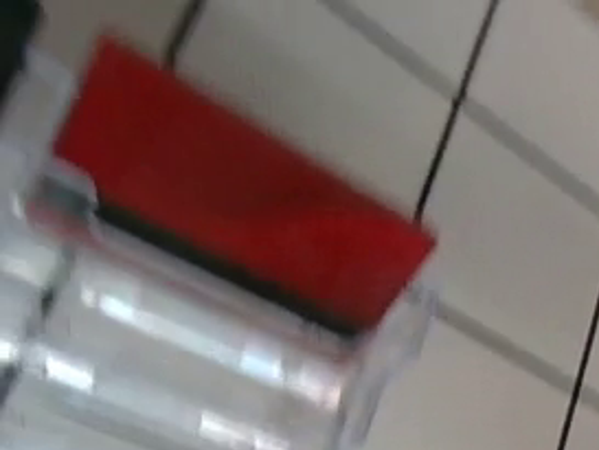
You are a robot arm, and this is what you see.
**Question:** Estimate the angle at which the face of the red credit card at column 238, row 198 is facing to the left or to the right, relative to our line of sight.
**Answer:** left by 3 degrees

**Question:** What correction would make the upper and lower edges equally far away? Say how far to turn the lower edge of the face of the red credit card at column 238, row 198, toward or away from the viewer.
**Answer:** turn it toward the viewer by 20 degrees

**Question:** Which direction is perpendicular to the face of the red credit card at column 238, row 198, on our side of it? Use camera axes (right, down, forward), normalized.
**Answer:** x=0.00, y=0.36, z=-0.93

